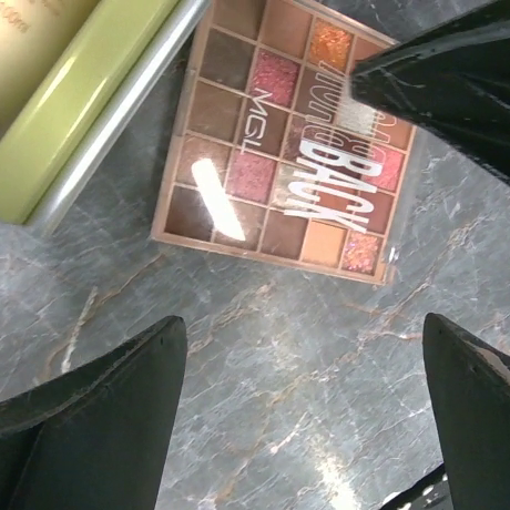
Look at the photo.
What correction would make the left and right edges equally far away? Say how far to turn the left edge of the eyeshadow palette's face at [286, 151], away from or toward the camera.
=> Turn it 21° away from the camera.
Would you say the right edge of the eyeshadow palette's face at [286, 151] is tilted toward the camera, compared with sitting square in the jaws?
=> No.
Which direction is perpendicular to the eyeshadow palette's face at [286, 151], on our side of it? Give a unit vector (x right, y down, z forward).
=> (0.29, 0.16, -0.94)
